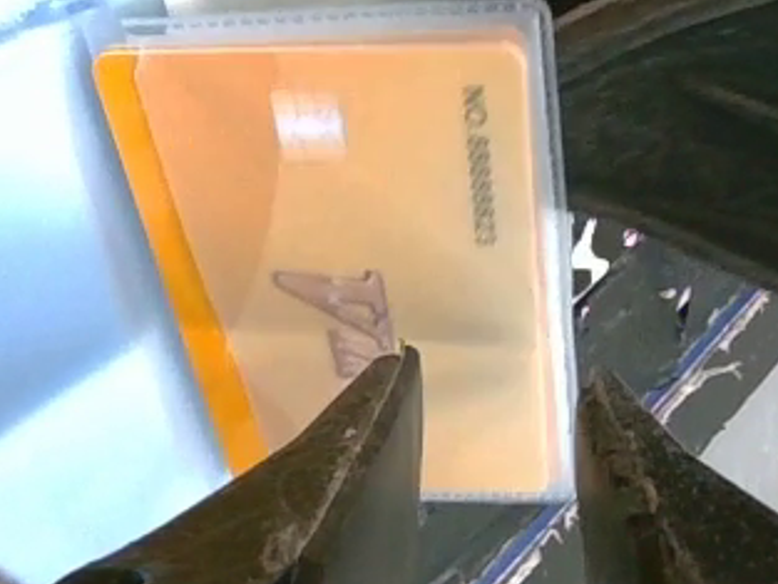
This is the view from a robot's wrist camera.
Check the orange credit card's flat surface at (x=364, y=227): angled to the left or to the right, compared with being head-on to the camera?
left
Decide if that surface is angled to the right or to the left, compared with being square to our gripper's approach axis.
left
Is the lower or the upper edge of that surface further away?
lower
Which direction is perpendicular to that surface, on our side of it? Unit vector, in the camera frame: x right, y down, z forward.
(-0.28, 0.61, -0.74)
